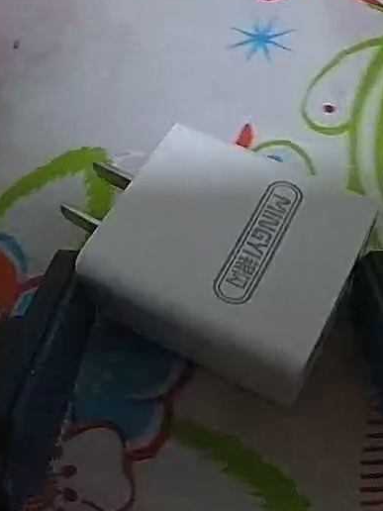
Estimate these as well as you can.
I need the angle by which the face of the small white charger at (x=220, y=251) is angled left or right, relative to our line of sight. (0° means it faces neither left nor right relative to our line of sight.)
2 degrees left
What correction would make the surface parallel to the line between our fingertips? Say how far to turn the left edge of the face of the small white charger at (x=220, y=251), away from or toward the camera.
Turn it 2 degrees toward the camera
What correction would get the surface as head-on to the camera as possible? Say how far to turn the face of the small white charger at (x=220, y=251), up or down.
Turn it 26 degrees down
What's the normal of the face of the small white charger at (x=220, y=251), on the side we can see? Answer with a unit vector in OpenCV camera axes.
[-0.08, -0.43, -0.90]
